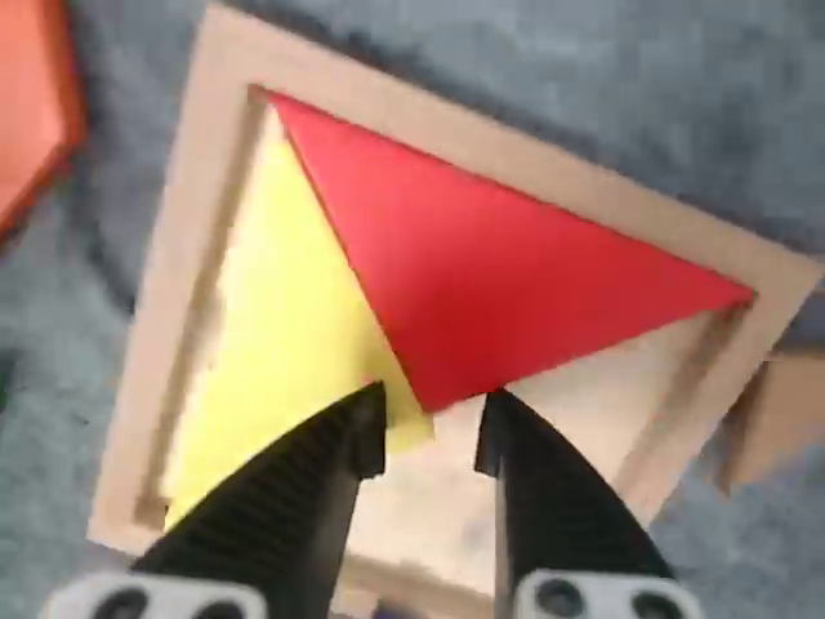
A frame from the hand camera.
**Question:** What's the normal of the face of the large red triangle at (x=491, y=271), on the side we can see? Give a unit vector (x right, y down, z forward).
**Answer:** [-0.05, 0.40, -0.92]

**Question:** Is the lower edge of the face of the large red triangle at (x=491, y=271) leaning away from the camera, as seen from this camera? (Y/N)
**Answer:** Y

